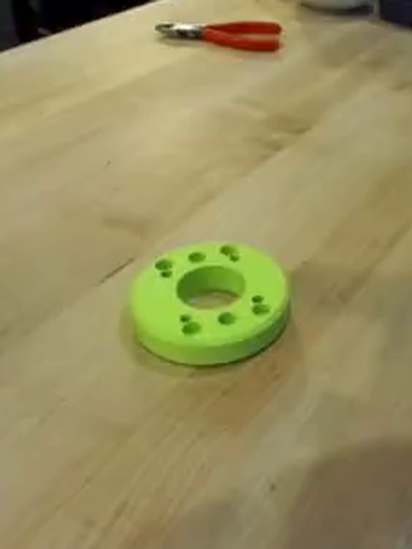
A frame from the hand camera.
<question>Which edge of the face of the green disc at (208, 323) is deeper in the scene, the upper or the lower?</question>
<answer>upper</answer>
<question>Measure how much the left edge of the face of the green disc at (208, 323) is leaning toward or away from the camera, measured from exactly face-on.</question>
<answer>7 degrees away</answer>
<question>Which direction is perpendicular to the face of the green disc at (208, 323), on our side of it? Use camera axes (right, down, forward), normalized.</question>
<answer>x=-0.08, y=-0.75, z=-0.65</answer>
